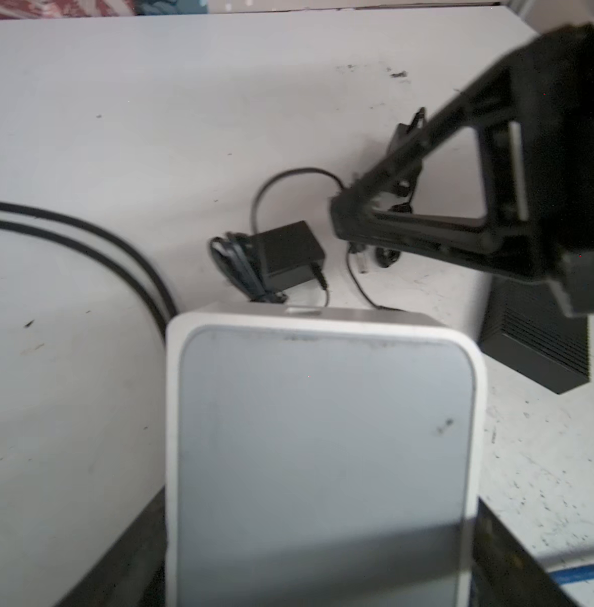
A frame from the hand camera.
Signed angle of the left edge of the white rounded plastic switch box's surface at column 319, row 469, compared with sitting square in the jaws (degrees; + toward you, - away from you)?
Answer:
-2
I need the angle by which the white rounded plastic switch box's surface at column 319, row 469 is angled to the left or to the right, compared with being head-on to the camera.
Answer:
0°
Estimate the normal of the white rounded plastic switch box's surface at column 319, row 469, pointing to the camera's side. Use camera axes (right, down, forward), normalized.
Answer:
x=-0.07, y=0.05, z=-1.00
